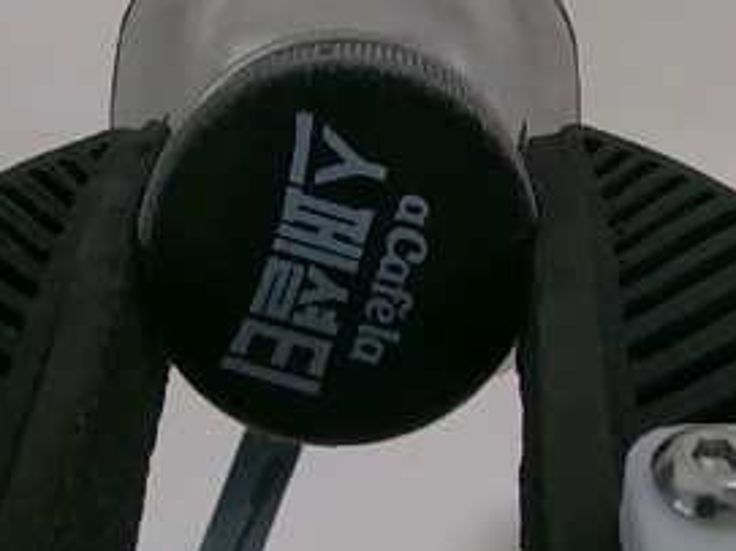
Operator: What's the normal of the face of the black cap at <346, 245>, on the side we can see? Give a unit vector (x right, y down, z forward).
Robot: x=-0.04, y=0.39, z=-0.92
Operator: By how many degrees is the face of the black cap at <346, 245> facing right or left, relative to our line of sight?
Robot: 4° left
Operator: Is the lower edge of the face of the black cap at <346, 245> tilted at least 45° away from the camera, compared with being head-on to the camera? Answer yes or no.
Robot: No
